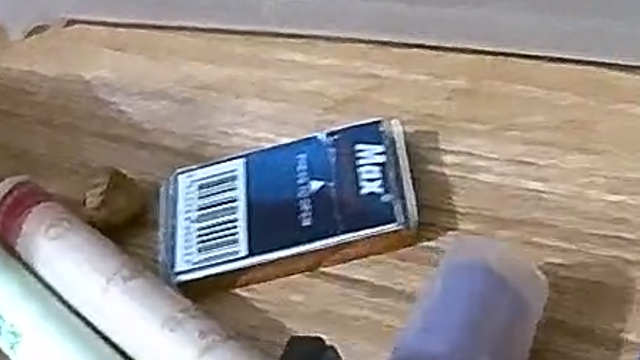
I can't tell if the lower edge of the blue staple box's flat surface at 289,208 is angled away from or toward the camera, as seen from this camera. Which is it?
toward the camera
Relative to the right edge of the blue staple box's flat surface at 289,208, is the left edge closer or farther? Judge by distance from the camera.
farther
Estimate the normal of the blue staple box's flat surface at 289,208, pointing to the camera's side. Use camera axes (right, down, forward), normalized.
(-0.29, -0.56, -0.77)
